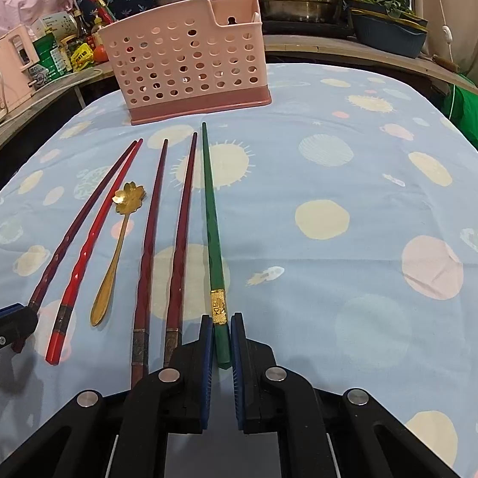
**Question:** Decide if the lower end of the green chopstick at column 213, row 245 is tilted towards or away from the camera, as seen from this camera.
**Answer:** Towards.

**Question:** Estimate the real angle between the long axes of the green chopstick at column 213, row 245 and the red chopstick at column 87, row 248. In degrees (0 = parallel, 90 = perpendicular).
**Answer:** 8°.

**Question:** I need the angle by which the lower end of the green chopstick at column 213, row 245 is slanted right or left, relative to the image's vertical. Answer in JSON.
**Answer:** {"direction": "right", "degrees": 5}

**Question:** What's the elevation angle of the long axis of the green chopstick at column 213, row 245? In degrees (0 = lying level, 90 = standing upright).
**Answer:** 0°.

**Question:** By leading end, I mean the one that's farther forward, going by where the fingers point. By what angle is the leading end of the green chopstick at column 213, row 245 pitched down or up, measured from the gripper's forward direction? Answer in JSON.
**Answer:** {"direction": "up", "degrees": 38}

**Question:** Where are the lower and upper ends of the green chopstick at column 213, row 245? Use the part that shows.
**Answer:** column 224, row 369 and column 204, row 122

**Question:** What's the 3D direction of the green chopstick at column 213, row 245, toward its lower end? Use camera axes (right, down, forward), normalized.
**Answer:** x=0.12, y=0.75, z=-0.65

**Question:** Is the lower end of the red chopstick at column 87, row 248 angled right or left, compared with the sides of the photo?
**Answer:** Left.

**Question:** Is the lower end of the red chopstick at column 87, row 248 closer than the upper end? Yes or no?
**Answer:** Yes.

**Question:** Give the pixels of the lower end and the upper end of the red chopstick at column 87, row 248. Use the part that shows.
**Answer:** column 51, row 364 and column 141, row 138

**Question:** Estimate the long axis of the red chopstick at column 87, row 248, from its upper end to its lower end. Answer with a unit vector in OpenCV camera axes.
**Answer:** x=-0.02, y=0.77, z=-0.64

